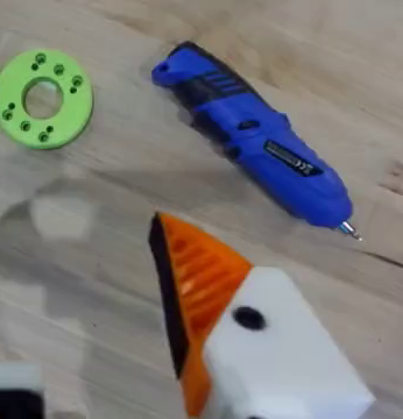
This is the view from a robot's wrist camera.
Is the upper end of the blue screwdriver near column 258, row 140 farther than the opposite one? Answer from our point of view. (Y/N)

N

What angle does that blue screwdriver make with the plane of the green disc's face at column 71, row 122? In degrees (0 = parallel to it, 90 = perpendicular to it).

3°

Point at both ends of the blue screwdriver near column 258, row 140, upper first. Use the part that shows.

column 170, row 51 and column 358, row 241

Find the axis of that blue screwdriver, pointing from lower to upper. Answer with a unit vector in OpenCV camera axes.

(-0.65, -0.73, -0.21)

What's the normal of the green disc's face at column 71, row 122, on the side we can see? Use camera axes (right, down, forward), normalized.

(0.30, 0.07, -0.95)

